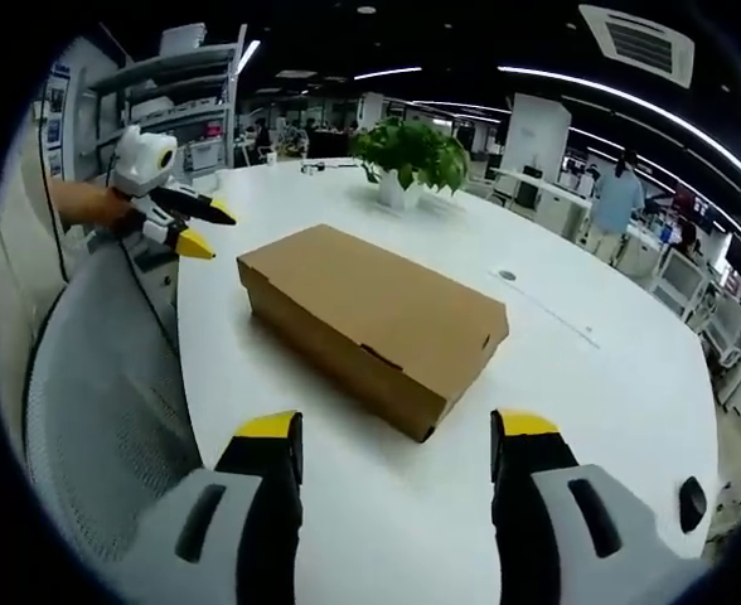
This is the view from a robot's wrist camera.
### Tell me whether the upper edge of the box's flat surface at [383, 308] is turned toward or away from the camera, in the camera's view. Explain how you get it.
Normal (right, down, forward): (0.06, -0.79, -0.61)
Result: Away

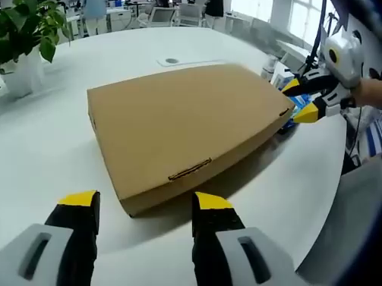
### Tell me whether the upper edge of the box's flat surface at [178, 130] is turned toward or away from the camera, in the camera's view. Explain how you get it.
Normal (right, down, forward): (0.21, -0.62, -0.76)
Result: Away

